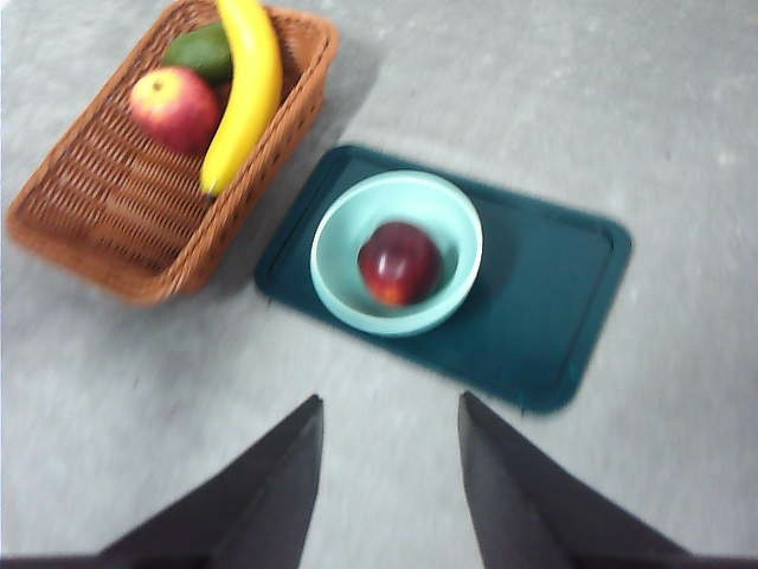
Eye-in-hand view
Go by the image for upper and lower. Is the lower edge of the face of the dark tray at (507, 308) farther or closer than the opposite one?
Closer.

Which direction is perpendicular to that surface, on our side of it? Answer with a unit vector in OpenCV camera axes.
(-0.21, -0.41, -0.89)

